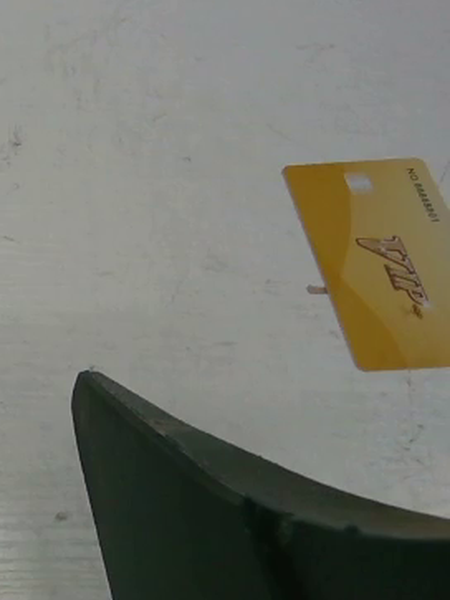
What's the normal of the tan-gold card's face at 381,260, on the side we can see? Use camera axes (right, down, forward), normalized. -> x=0.33, y=-0.47, z=-0.82
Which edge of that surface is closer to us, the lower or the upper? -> the lower edge
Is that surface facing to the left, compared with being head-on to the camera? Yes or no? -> no
